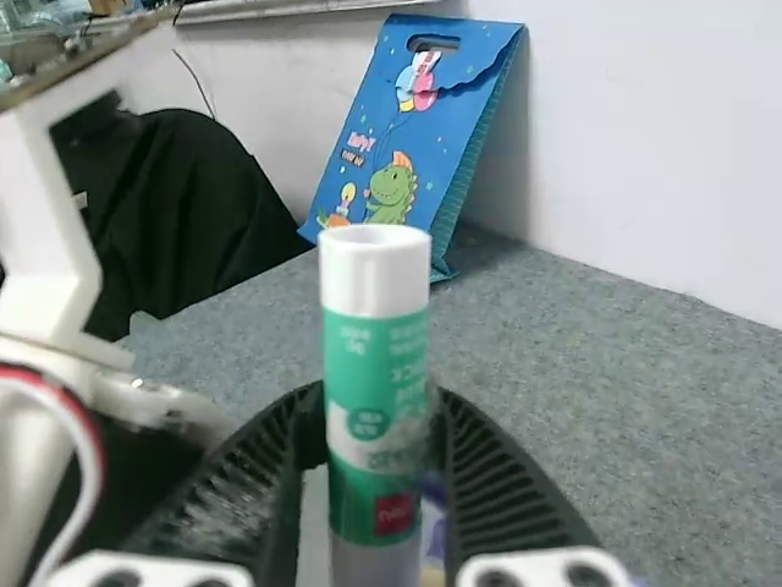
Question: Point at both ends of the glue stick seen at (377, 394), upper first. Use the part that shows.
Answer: (382, 224) and (372, 586)

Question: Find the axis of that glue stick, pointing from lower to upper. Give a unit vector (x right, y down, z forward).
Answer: x=0.03, y=-0.91, z=-0.41

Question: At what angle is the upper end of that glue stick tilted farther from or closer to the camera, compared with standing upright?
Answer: Farther from the camera by 7 degrees

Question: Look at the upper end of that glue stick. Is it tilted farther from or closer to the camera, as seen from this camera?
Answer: Closer to the camera

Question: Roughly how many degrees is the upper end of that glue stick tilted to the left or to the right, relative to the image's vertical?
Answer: To the right by 1 degree

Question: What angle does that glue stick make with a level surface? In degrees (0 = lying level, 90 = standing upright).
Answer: 75 degrees

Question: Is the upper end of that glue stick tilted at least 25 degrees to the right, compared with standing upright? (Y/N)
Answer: N

